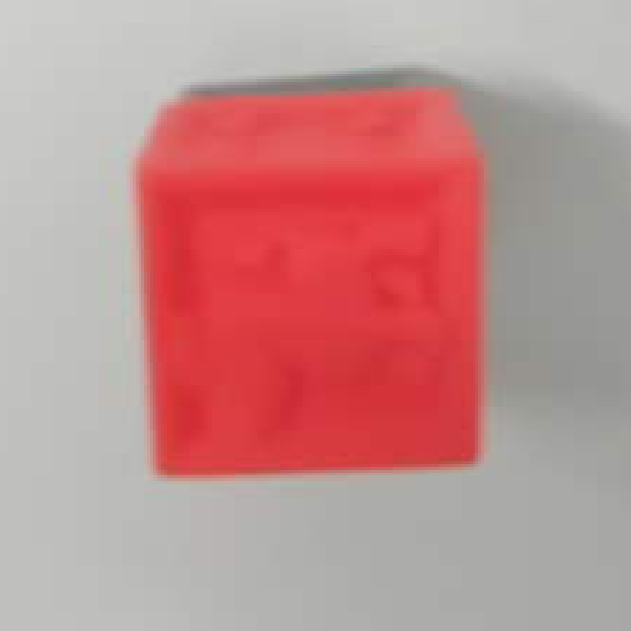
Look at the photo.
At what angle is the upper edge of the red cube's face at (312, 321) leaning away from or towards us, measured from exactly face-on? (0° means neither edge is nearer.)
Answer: 15° towards
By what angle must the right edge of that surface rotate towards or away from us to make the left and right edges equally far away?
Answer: 0°
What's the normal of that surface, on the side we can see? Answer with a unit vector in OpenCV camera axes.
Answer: x=0.00, y=0.25, z=-0.97
